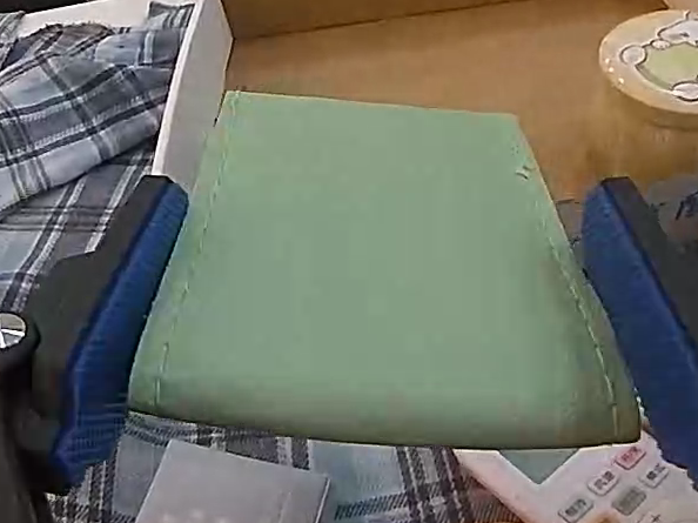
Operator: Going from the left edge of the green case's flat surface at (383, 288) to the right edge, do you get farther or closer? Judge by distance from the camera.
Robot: Farther.
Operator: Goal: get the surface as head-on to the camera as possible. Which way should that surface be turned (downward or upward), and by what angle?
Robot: Turn it 46° down.
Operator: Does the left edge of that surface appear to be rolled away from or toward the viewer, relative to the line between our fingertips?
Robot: Toward.
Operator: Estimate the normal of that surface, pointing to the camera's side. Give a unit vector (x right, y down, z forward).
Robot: (0.13, -0.74, -0.67)
